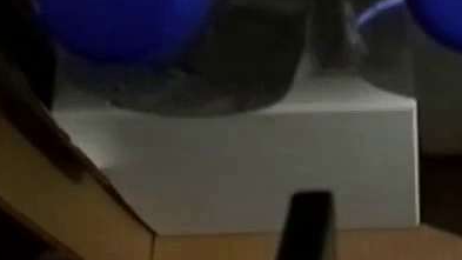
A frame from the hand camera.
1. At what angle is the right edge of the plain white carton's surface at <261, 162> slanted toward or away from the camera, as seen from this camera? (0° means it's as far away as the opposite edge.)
toward by 4°
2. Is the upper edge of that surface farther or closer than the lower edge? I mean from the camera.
closer
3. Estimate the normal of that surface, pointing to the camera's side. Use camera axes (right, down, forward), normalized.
x=-0.04, y=0.90, z=-0.42
